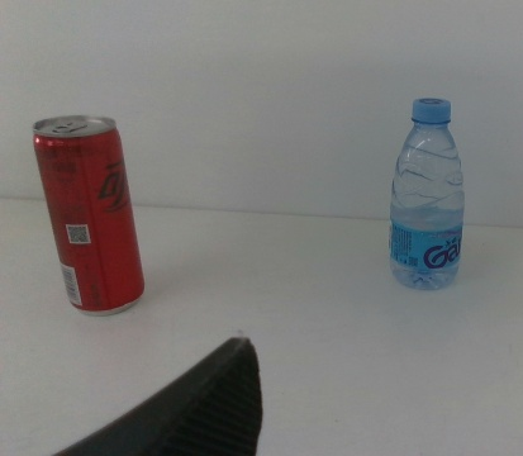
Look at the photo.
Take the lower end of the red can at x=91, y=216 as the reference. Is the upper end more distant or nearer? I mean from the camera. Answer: nearer
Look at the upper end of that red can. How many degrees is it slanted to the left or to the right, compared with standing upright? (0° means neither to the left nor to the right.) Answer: right by 1 deg
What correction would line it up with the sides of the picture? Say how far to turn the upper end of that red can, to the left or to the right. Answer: turn it right by 11 deg
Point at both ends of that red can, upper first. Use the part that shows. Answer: x=72, y=116 and x=109, y=313
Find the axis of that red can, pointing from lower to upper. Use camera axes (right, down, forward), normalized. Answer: [-0.05, -0.92, -0.39]
